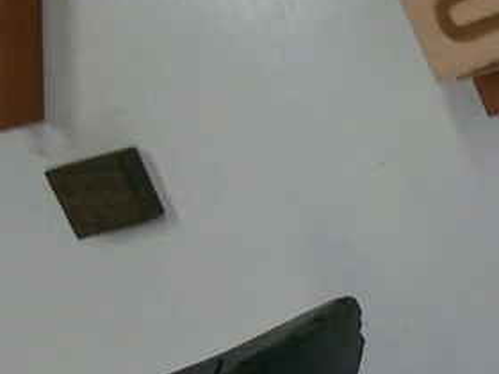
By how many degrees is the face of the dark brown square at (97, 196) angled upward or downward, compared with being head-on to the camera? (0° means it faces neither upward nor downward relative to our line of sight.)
17 deg downward

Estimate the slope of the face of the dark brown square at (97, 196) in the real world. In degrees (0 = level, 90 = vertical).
1 deg

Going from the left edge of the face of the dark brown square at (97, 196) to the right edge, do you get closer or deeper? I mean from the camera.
Closer

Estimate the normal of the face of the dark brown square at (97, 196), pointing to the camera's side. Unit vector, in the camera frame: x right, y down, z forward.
[-0.32, 0.25, -0.91]

